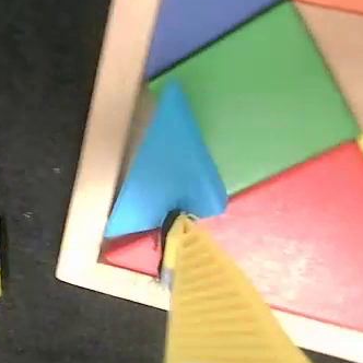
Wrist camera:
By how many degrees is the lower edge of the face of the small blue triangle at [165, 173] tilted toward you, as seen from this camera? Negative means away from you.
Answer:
-18
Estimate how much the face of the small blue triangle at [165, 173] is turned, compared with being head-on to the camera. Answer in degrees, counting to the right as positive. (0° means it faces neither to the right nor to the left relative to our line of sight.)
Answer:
-7
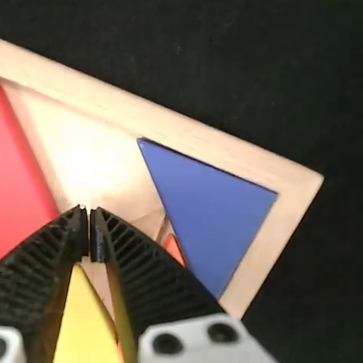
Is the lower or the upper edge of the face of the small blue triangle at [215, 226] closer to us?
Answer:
the upper edge
